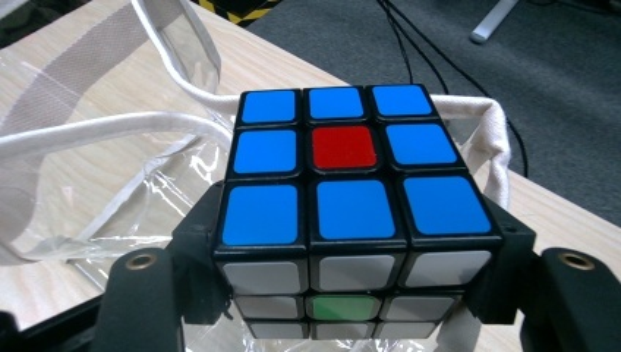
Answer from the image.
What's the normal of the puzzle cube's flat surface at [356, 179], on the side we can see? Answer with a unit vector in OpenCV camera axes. x=-0.03, y=-0.63, z=-0.77
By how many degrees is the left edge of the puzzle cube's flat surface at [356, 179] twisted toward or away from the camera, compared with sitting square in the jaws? Away from the camera by 2°.
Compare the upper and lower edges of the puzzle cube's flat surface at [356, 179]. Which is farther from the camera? The upper edge.
